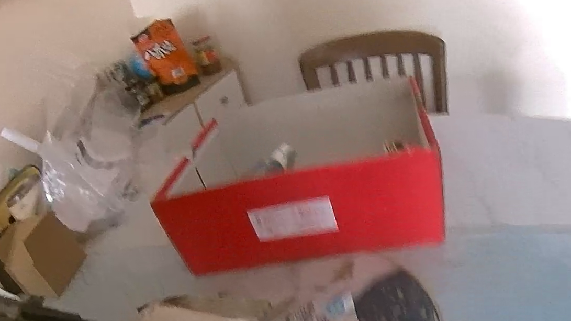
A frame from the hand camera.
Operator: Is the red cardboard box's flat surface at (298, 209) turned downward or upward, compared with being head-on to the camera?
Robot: Down.
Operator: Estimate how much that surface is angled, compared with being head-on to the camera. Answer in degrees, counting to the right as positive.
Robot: -9
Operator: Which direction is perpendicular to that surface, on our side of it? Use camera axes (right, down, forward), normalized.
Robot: [-0.15, 0.54, -0.83]
